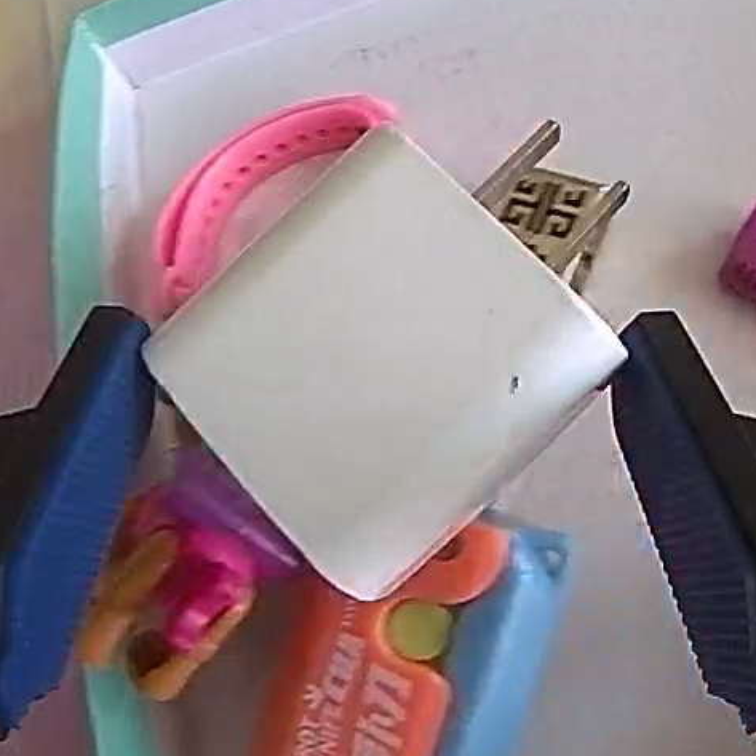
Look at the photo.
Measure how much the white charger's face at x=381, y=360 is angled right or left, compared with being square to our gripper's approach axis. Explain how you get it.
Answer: Normal (right, down, forward): (-0.15, -0.04, -0.99)
Fingers: (-0.01, -0.54, 0.84)
Result: Left by 11 degrees
